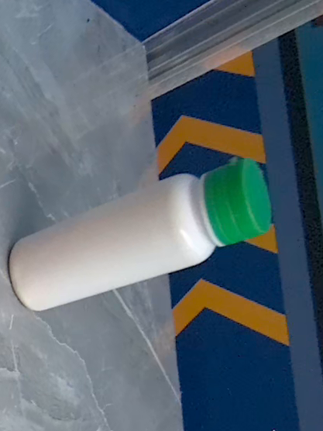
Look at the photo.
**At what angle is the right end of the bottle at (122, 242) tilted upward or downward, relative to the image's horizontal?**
Up by 21 degrees.

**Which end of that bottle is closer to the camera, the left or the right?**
Right.

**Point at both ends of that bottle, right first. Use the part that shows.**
(266, 186) and (12, 285)

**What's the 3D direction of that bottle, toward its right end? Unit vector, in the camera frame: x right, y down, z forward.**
x=0.92, y=-0.33, z=-0.22

